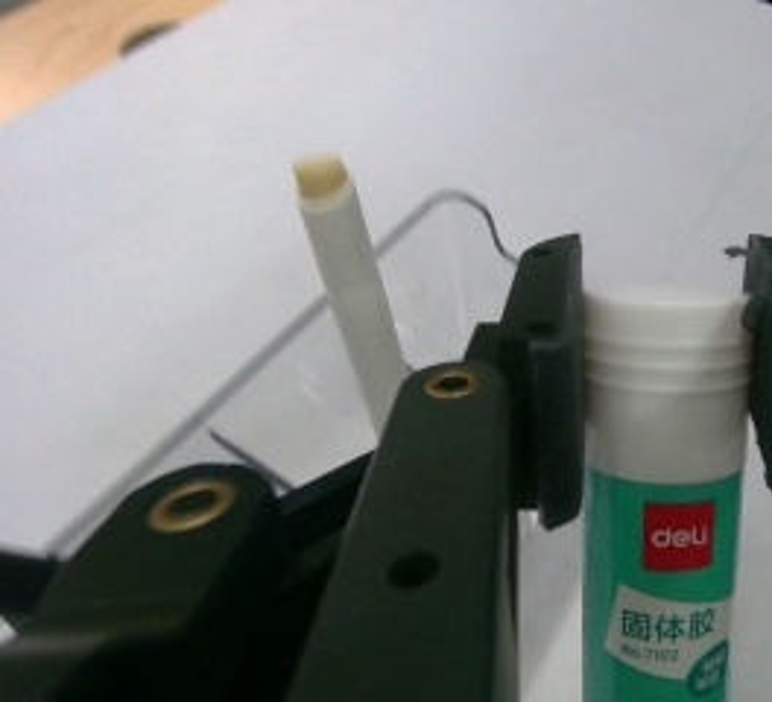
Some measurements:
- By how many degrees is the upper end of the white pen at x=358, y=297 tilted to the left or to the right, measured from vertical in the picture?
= 16° to the left
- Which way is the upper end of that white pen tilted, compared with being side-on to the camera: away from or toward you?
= toward me
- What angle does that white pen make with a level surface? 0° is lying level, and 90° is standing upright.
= 62°
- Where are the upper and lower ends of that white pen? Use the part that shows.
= x=319, y=156 and x=396, y=428
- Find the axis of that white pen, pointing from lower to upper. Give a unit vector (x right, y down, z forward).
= x=-0.22, y=-0.84, z=-0.49
